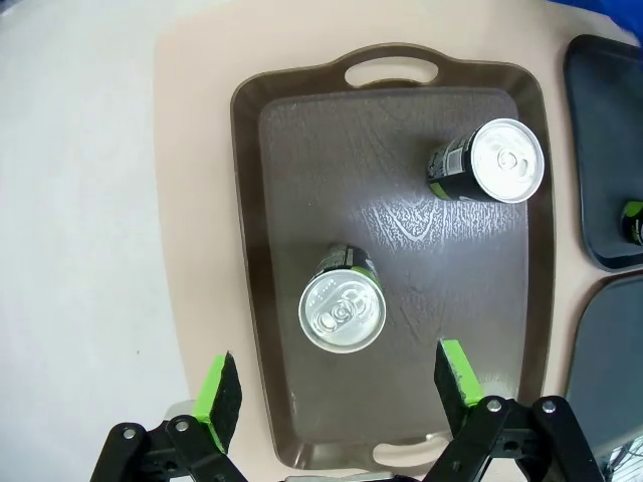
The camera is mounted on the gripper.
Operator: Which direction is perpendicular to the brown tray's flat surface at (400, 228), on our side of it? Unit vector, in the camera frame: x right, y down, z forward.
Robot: [-0.05, 0.12, -0.99]
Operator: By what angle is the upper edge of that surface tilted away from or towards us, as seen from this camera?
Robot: Towards by 5°.
